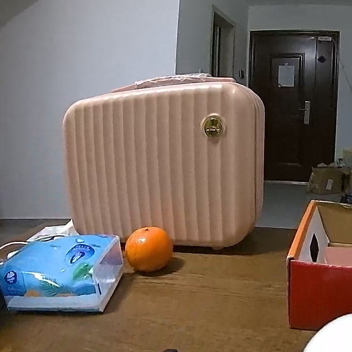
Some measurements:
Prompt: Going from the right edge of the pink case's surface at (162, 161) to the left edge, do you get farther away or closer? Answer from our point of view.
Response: farther away

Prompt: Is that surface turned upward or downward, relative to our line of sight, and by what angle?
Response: down by 8 degrees

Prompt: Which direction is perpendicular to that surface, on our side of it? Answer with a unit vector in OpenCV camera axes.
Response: x=-0.37, y=0.17, z=-0.91

